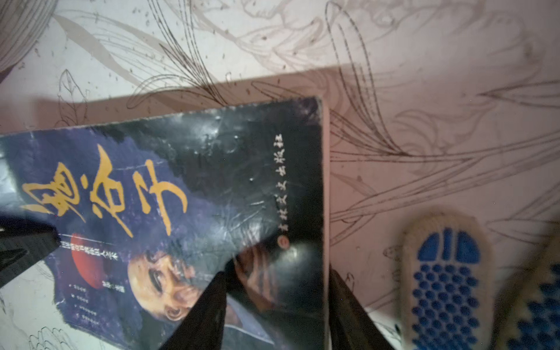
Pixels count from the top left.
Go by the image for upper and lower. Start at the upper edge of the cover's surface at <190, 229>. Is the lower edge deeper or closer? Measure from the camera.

Deeper

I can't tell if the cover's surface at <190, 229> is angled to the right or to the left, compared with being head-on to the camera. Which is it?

Left

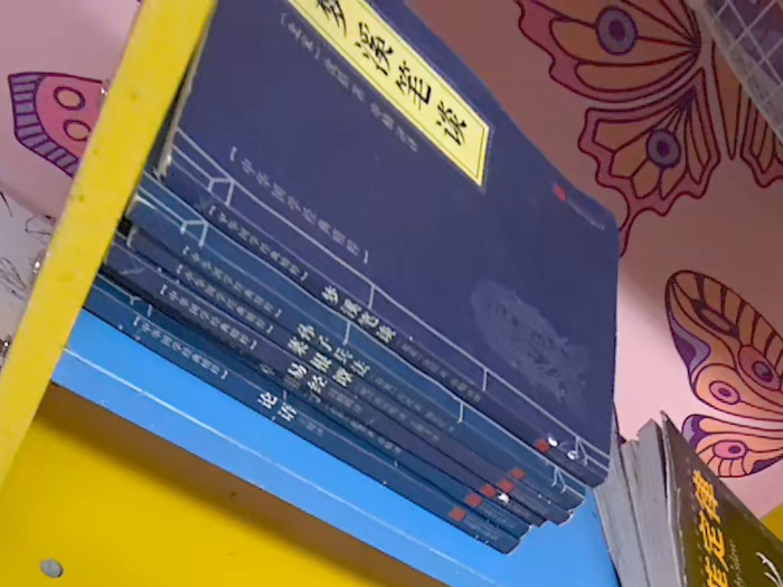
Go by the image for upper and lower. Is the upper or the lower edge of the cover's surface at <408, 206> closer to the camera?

Lower

